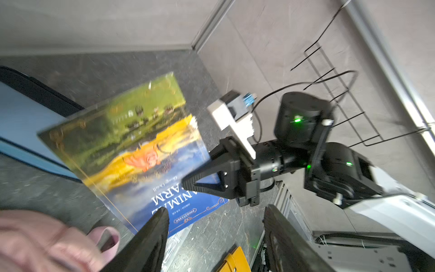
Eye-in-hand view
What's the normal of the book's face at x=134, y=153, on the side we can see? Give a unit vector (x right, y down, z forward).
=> x=0.32, y=0.29, z=-0.90
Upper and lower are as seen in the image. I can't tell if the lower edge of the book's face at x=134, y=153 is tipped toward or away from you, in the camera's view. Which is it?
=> away
